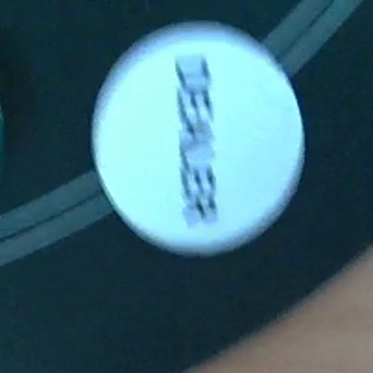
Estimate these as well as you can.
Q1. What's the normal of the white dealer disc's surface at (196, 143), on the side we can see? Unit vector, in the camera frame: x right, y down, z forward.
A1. x=0.13, y=-0.20, z=-0.97

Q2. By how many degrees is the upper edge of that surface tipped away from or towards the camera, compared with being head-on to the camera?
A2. 15° away from the camera

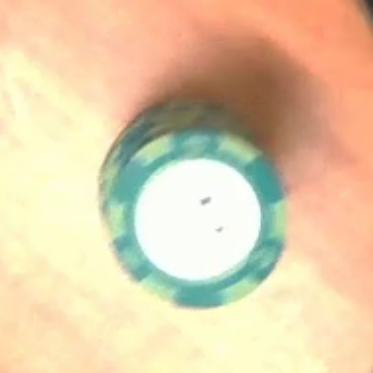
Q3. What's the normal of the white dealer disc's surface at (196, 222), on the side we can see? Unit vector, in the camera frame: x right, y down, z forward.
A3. x=-0.09, y=0.34, z=-0.94

